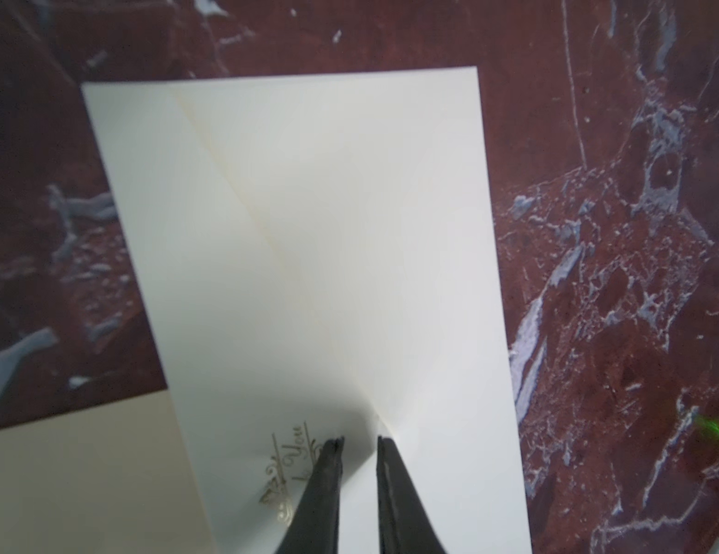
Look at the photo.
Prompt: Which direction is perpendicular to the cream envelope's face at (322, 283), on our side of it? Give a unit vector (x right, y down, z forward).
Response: (0.32, 0.09, -0.94)

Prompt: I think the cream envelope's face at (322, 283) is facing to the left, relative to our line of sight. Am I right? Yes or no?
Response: no

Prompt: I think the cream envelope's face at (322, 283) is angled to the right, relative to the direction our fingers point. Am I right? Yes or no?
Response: yes

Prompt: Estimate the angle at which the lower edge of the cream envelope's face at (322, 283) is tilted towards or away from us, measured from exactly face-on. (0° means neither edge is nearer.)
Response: 6 deg away

